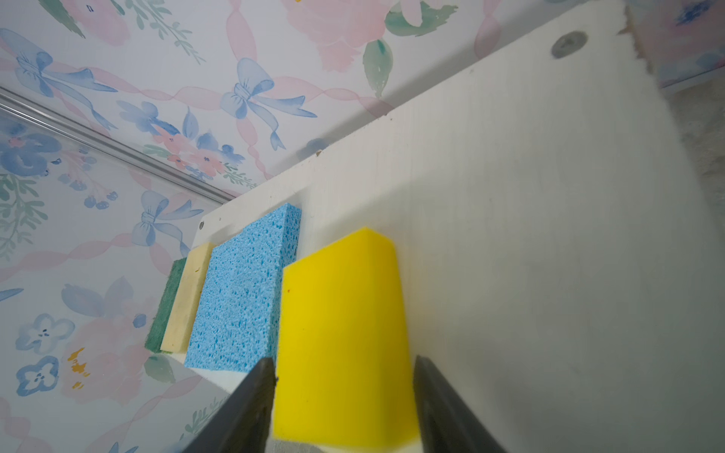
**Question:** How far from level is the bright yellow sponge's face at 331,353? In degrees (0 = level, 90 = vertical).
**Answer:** 4 degrees

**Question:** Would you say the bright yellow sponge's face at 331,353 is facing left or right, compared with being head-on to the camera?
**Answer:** left

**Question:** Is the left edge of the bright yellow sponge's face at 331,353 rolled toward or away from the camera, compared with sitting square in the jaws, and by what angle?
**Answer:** 40 degrees away from the camera

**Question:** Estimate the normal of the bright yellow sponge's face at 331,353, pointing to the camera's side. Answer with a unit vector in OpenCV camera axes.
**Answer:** x=-0.59, y=-0.40, z=-0.70

